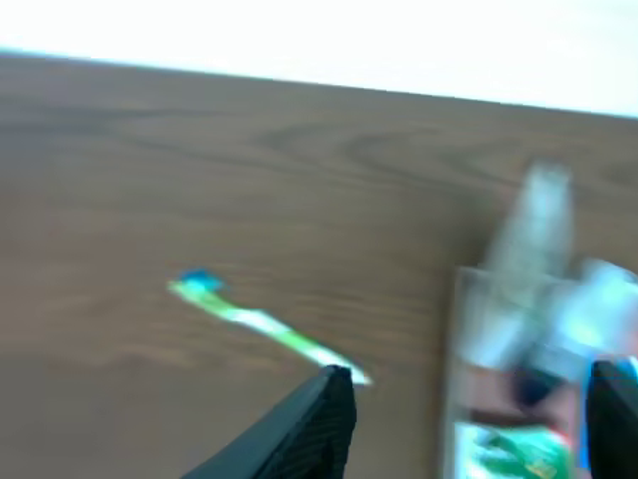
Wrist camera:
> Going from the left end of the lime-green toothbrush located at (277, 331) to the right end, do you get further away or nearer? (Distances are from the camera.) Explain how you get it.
Ends: right (372, 378); left (173, 280)
Axis, left to right (right, down, forward): x=0.84, y=0.40, z=-0.37
Result: Nearer.
